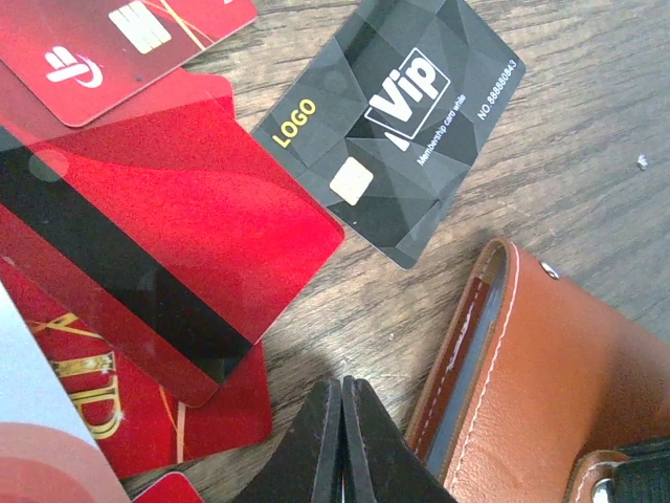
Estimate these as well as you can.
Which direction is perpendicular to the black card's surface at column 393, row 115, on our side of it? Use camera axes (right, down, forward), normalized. (0.35, -0.14, -0.93)
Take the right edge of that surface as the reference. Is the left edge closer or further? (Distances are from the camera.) closer
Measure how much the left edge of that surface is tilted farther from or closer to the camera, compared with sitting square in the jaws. 21° closer
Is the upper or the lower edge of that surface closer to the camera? lower
